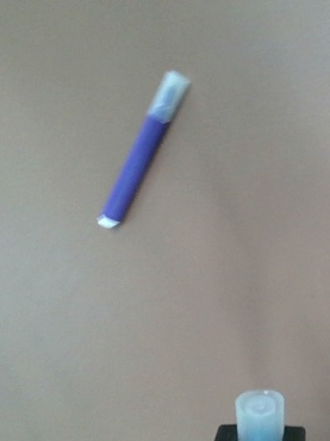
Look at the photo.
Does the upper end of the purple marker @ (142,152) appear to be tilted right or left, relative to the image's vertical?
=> right
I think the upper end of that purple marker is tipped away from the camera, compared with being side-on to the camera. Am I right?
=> no
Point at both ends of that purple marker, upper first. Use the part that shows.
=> (179,74) and (106,228)
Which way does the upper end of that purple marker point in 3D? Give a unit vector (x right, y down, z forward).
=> x=0.44, y=-0.86, z=-0.27
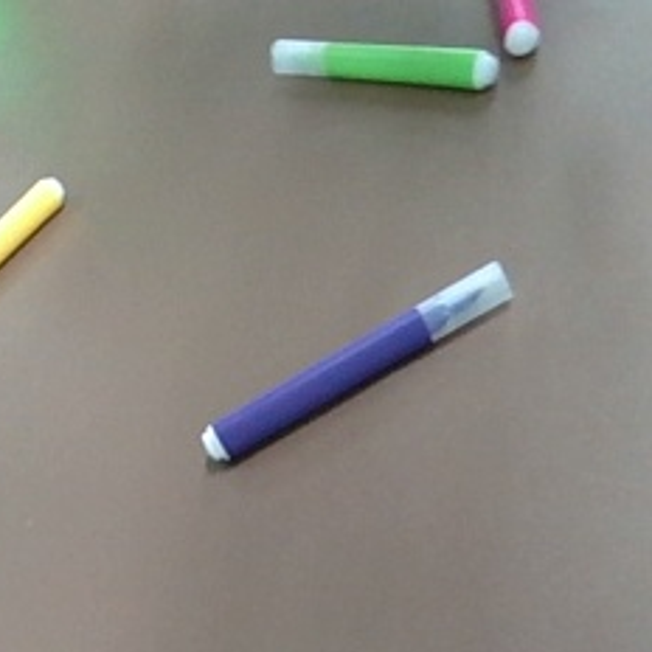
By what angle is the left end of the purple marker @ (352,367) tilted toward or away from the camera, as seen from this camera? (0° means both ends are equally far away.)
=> 8 degrees toward the camera
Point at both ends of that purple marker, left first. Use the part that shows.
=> (207,451) and (506,278)
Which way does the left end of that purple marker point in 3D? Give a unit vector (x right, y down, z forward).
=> x=-0.87, y=0.48, z=-0.12
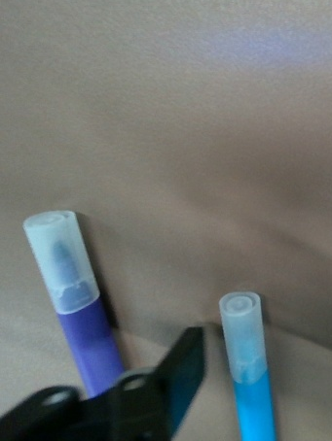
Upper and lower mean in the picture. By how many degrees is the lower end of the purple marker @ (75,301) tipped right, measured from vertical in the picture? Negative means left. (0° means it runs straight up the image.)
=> 19
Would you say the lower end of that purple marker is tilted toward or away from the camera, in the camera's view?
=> away from the camera
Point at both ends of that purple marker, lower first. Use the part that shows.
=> (107,389) and (45,212)
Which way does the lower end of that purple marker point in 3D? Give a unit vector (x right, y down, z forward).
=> x=0.21, y=0.93, z=0.31
